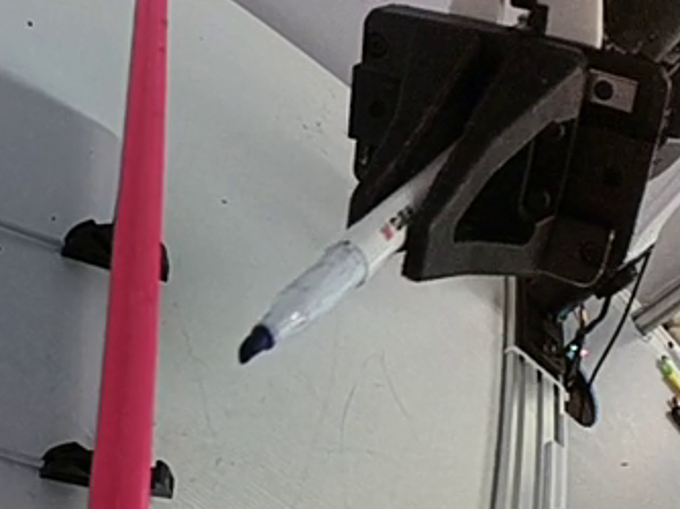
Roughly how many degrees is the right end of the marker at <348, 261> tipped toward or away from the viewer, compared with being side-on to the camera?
away by 51°
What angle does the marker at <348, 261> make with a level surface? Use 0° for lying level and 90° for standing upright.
8°
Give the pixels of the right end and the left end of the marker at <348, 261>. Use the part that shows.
<452, 155> and <241, 363>
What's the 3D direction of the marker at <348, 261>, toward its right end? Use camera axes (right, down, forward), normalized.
x=0.49, y=-0.45, z=0.75
